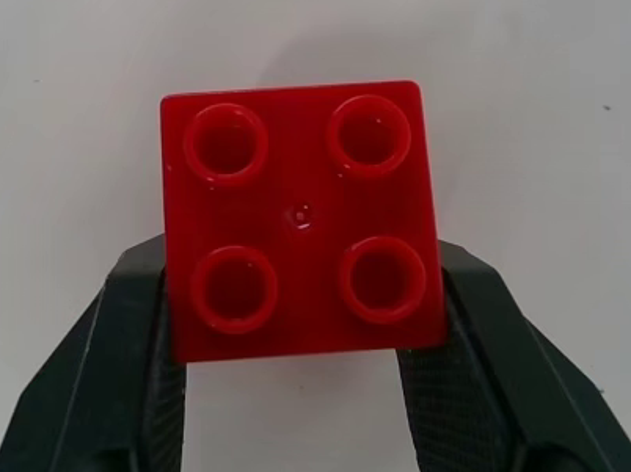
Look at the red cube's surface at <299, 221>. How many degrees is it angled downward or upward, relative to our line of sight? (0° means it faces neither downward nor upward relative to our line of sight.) up by 5 degrees
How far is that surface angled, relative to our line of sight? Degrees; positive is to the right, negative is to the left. 3
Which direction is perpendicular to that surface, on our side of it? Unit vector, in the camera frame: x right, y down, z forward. x=0.08, y=-0.07, z=-0.99
